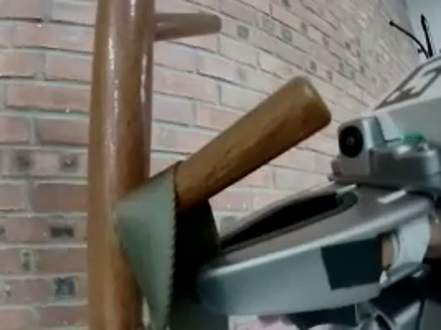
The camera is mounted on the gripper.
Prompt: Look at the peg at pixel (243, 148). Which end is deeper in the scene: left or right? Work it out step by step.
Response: Ends: right (321, 96); left (173, 197)
Axis, left to right (right, down, forward): x=0.78, y=-0.54, z=-0.33
Result: the left end

